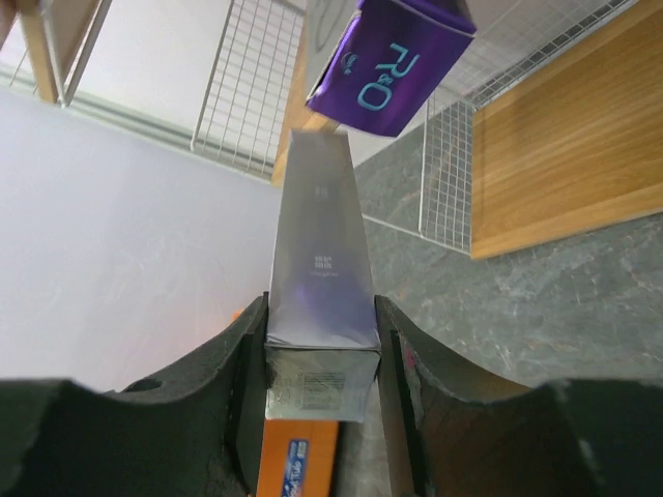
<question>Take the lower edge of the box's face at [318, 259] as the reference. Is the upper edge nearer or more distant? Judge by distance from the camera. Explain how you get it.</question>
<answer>Normal (right, down, forward): x=0.09, y=-0.74, z=-0.67
Result: more distant</answer>
